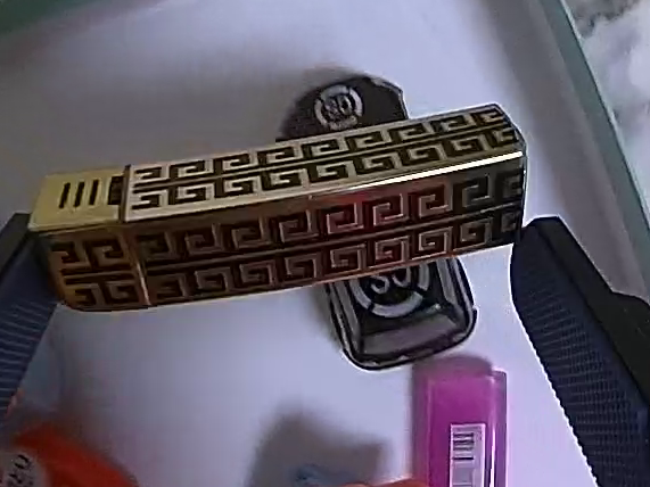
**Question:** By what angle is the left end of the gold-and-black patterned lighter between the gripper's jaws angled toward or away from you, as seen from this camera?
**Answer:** 0°

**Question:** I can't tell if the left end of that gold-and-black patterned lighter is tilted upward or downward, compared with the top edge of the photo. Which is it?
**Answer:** Downward

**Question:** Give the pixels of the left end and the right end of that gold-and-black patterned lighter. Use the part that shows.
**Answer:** 35,261 and 528,162

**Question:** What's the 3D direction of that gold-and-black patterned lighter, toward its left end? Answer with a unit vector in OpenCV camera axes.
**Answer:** x=-0.98, y=0.21, z=-0.05

